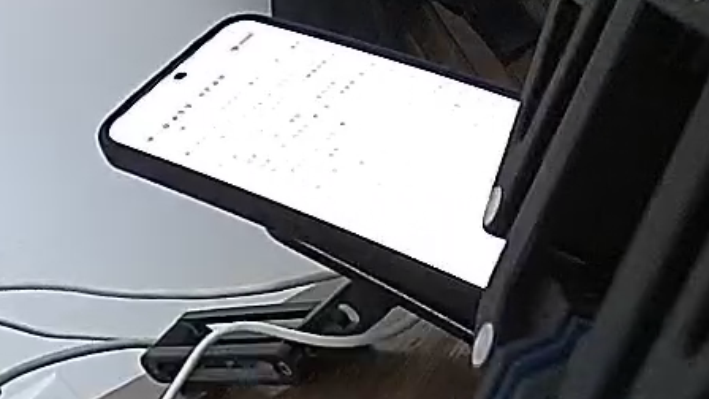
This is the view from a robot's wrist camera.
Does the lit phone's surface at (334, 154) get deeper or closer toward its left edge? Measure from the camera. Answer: deeper
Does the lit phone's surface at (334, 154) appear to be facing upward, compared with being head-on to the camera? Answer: yes
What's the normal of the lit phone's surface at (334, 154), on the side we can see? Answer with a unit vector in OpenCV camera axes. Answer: (-0.11, -0.74, -0.67)
